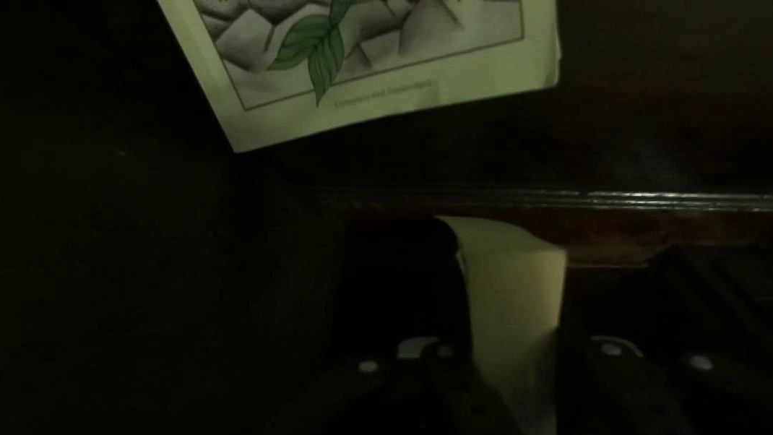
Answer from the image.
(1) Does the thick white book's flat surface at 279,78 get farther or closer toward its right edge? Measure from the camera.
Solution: Closer
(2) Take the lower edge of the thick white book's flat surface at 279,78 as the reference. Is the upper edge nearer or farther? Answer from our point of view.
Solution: Nearer
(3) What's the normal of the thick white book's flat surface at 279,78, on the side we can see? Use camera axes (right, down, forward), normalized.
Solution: [-0.21, 0.47, -0.86]
